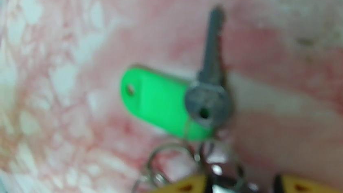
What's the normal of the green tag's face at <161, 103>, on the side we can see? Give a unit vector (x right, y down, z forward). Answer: x=-0.59, y=0.24, z=-0.77
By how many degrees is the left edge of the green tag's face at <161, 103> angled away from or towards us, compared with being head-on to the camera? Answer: Away by 40°.
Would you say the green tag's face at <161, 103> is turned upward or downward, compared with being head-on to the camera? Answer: Down.
